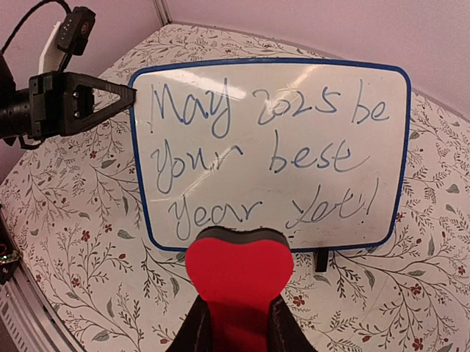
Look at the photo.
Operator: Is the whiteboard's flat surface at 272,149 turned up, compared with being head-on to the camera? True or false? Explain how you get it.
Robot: Normal (right, down, forward): x=-0.07, y=0.30, z=-0.95
Result: false
